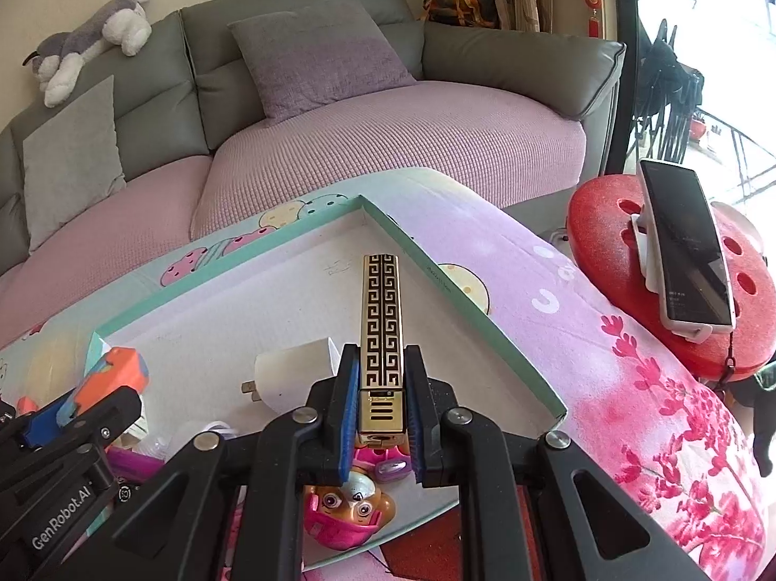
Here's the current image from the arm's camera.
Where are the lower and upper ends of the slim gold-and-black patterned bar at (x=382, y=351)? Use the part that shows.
(x=380, y=448) and (x=383, y=253)
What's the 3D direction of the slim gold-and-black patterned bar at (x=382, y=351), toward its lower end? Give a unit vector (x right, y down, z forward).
x=0.00, y=0.81, z=-0.59
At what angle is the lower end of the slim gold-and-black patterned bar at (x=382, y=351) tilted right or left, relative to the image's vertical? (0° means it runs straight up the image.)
1 degree left
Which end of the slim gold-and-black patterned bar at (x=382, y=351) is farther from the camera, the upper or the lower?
upper
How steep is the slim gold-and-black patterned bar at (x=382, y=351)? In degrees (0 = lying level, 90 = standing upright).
7 degrees
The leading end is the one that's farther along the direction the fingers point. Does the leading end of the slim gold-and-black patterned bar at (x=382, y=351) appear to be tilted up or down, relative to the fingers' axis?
up
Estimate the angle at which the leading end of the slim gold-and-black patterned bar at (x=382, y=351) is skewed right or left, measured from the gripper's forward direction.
2 degrees right
